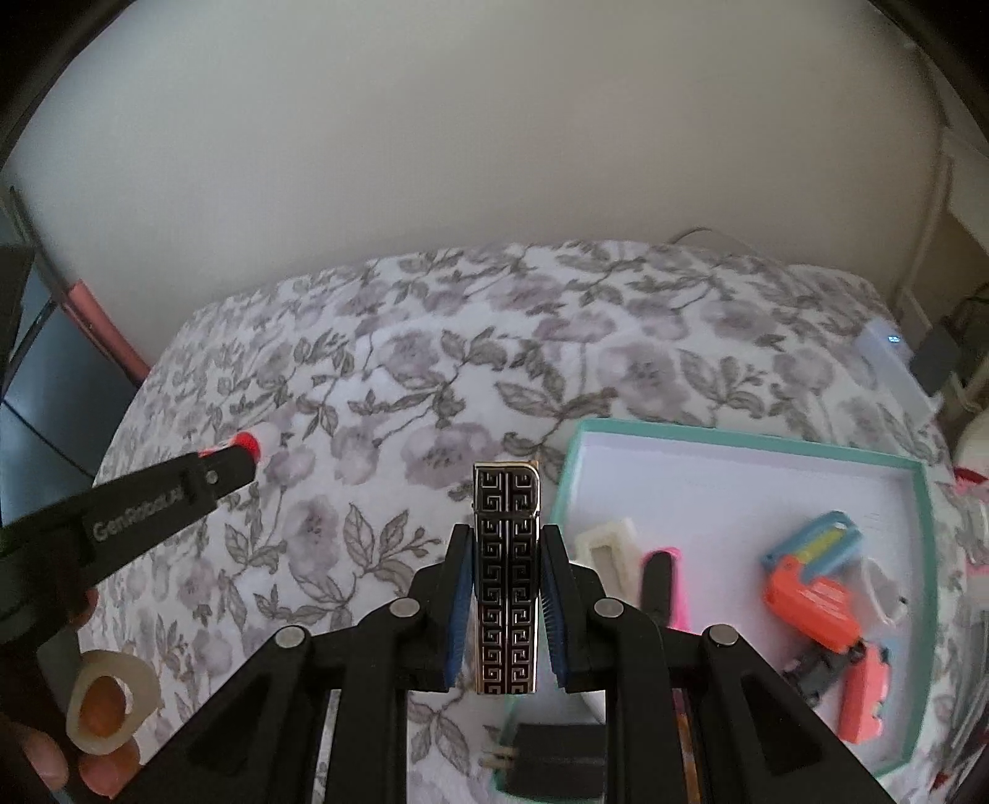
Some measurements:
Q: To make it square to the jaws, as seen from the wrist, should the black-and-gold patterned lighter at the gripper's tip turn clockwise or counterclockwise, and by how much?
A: Turn it 2° clockwise.
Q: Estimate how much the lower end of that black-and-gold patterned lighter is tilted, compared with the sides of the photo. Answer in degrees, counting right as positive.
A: 2
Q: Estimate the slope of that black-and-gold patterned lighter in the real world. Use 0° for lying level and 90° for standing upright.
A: 21°.
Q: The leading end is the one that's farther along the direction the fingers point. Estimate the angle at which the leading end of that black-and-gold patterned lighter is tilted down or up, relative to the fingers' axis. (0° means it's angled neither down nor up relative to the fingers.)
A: 65° up.
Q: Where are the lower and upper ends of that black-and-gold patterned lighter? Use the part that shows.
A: (511,694) and (502,461)
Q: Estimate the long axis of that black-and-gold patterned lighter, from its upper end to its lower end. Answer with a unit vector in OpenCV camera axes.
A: (0.03, 0.96, -0.27)
